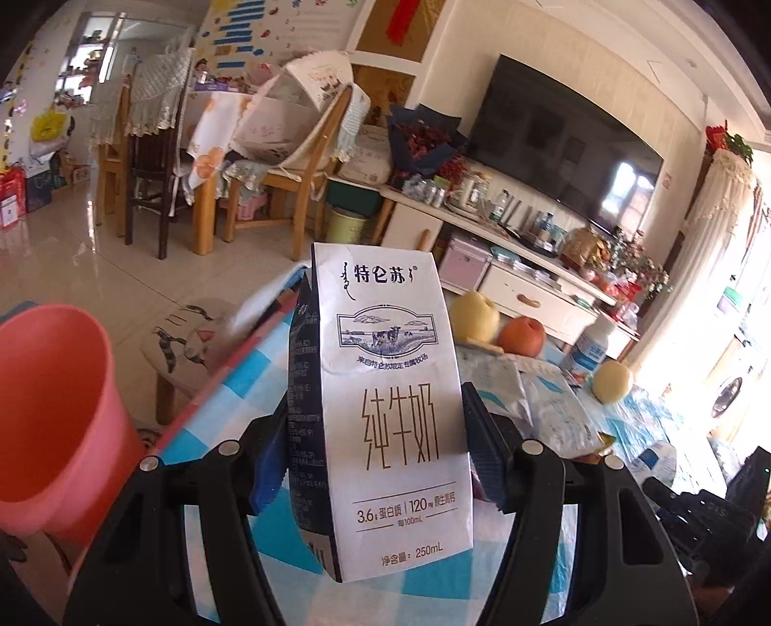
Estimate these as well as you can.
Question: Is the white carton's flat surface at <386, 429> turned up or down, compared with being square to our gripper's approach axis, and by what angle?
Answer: 35 deg up

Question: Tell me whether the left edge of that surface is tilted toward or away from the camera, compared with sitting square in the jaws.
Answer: toward the camera

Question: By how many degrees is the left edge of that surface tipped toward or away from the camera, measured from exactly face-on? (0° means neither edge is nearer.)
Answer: 21 deg toward the camera

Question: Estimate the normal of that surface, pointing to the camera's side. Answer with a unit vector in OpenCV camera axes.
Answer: x=0.35, y=-0.32, z=-0.88

